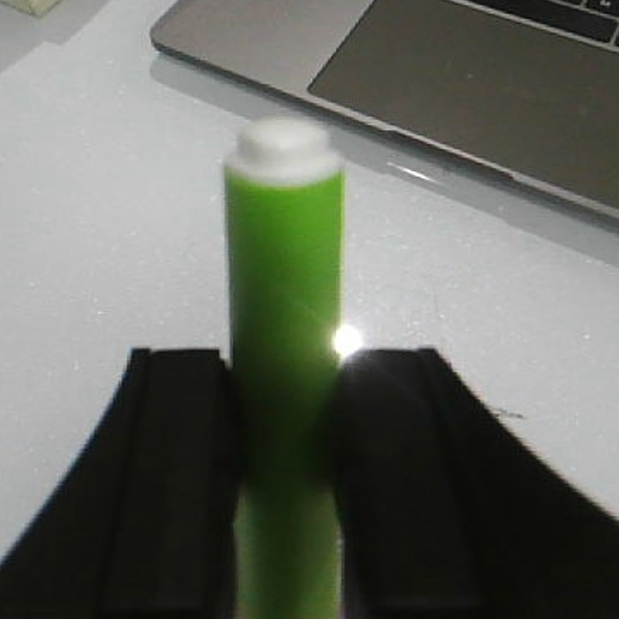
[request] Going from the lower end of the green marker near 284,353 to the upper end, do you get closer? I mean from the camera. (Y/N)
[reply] Y
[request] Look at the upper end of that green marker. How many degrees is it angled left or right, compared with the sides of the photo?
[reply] 1 degree left
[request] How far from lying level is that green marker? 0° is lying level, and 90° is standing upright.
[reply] 60 degrees
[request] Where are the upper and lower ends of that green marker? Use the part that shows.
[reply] 281,119 and 288,618
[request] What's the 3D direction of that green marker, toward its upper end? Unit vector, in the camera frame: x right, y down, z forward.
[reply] [0.00, -0.86, -0.51]
